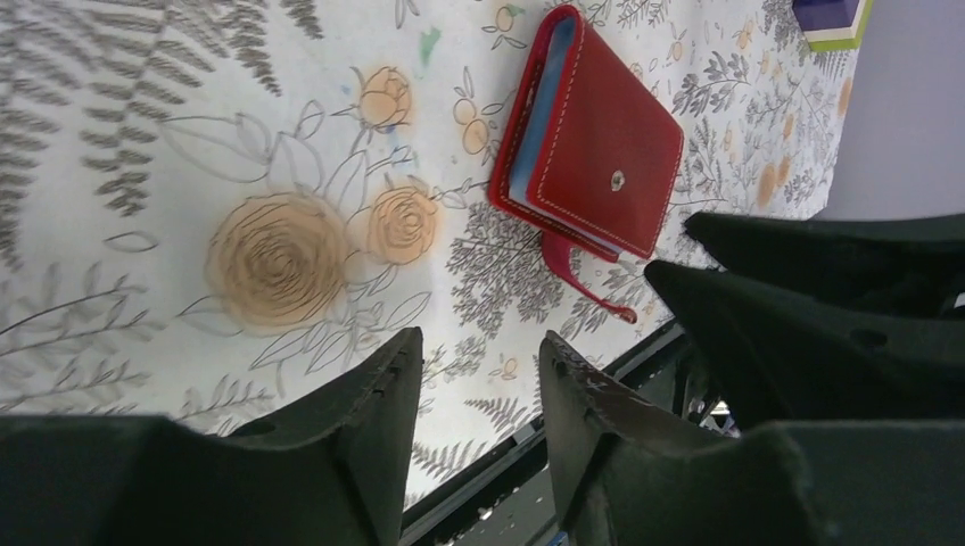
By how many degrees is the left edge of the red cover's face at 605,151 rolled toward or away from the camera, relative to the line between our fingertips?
44 deg toward the camera.

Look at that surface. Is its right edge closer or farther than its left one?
Farther.

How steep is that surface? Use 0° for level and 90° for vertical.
2 deg.

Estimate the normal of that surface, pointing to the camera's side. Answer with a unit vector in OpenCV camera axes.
(0.69, 0.20, -0.70)

